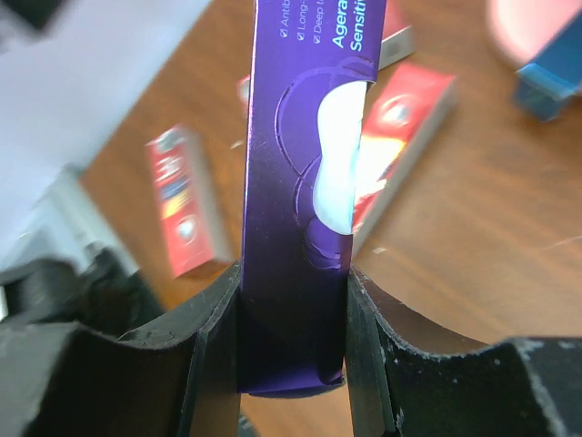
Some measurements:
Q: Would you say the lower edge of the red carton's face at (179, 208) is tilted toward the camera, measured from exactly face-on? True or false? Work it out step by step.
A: Normal (right, down, forward): (-0.41, -0.25, -0.88)
Result: True
